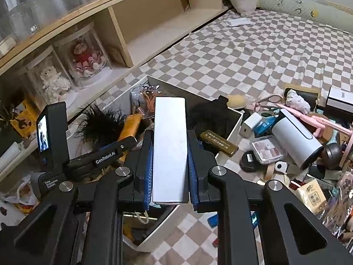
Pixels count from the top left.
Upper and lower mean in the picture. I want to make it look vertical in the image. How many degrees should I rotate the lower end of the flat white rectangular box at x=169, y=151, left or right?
0°
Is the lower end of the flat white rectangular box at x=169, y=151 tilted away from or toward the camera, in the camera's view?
toward
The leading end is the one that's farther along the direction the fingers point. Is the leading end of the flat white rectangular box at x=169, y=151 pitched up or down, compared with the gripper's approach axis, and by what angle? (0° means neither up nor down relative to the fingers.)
up by 37°
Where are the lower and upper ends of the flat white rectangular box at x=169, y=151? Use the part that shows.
x=169, y=205 and x=170, y=96
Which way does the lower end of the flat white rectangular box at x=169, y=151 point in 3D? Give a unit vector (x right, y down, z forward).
x=0.02, y=0.91, z=-0.41
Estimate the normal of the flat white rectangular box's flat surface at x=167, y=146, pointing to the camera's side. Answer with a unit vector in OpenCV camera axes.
x=0.04, y=-0.42, z=-0.91
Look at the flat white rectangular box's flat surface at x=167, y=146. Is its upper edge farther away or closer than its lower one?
farther away
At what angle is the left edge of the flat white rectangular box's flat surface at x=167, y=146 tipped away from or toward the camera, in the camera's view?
0°
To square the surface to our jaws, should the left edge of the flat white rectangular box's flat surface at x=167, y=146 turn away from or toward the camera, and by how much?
0°
